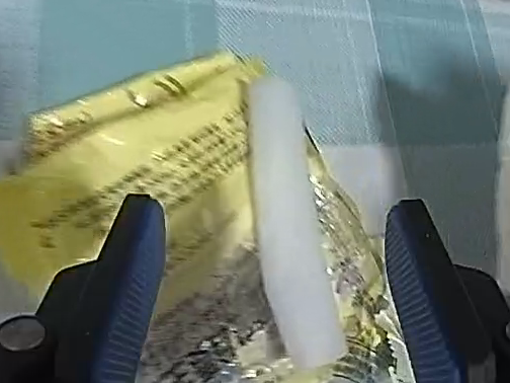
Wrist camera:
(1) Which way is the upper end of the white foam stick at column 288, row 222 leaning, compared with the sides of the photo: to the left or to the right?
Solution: left
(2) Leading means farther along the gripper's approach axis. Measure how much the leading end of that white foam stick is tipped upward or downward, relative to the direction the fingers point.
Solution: up by 60 degrees
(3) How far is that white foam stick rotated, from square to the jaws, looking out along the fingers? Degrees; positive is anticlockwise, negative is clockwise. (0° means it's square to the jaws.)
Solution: 11
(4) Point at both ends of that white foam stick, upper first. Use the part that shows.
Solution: column 263, row 74 and column 314, row 370
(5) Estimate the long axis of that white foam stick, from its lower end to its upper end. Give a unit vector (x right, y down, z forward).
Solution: [-0.16, -0.99, 0.04]
